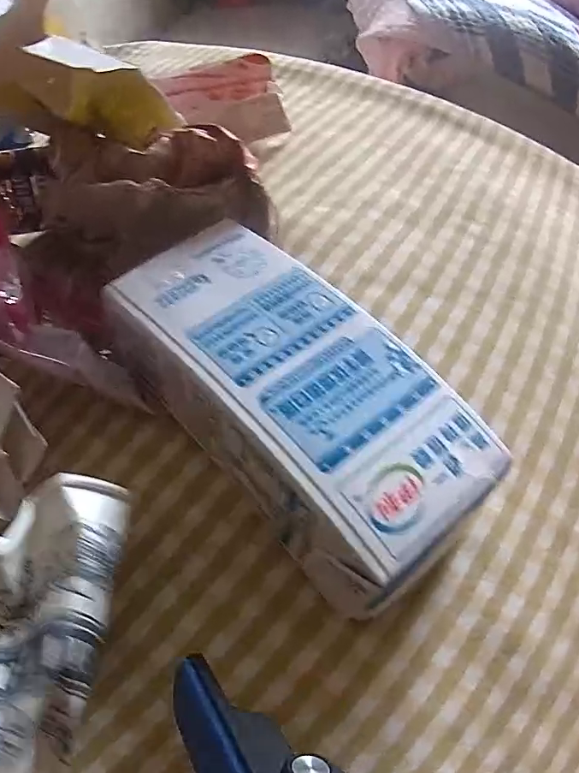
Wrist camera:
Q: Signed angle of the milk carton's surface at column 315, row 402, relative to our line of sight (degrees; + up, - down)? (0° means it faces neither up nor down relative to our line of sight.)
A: 36
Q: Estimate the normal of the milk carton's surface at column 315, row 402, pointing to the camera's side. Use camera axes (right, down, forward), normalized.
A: x=0.05, y=-0.60, z=-0.80
